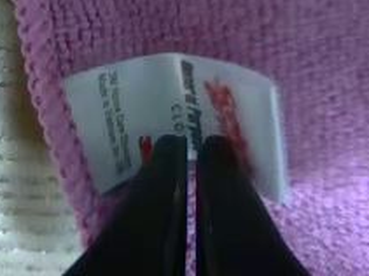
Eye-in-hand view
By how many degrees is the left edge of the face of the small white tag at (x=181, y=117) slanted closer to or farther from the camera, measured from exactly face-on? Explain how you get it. Normal (right, down, forward): x=0.05, y=0.46, z=-0.89
Result: Closer to the camera by 3 degrees.
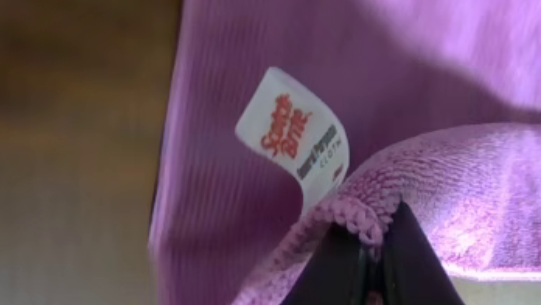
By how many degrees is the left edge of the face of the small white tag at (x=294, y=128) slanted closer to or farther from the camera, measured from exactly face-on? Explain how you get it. Normal (right, down, forward): x=0.35, y=0.13, z=-0.93
Result: Closer to the camera by 23 degrees.
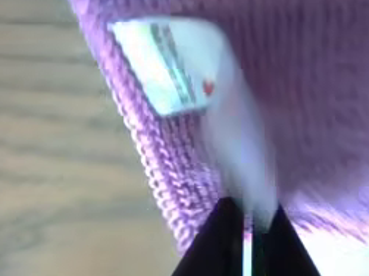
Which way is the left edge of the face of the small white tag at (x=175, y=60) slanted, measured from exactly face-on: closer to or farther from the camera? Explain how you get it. Normal (right, down, forward): x=-0.26, y=0.66, z=-0.70
Result: Farther from the camera.
